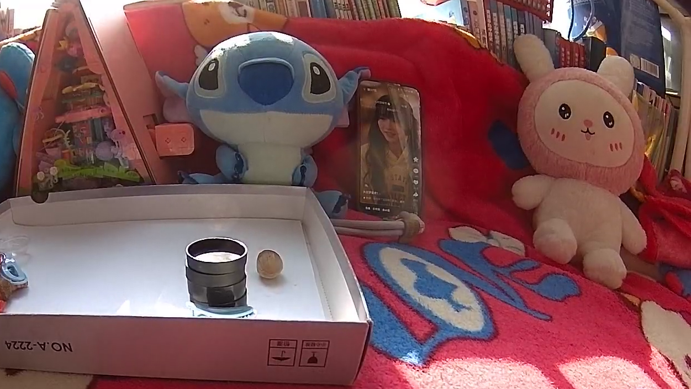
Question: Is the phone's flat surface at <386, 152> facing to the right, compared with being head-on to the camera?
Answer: yes

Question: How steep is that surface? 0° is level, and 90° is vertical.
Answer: 66 deg

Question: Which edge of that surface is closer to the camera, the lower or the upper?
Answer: lower

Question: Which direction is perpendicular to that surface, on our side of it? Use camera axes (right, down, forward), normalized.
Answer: x=0.21, y=-0.13, z=-0.97

